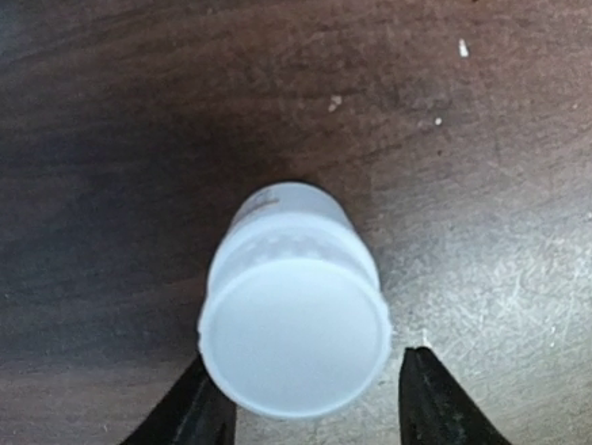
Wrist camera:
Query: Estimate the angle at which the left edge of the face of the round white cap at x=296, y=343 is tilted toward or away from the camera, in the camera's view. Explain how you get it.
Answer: Normal (right, down, forward): [0.03, 0.21, -0.98]
Result: Toward the camera by 2°.
